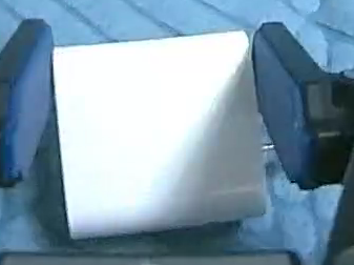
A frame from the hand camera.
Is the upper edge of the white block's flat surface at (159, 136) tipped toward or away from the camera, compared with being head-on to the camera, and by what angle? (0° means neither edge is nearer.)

toward by 4°

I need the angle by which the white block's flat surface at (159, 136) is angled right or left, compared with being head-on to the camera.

right by 2°

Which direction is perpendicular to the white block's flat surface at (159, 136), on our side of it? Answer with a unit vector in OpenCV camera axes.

(0.06, 0.06, -1.00)

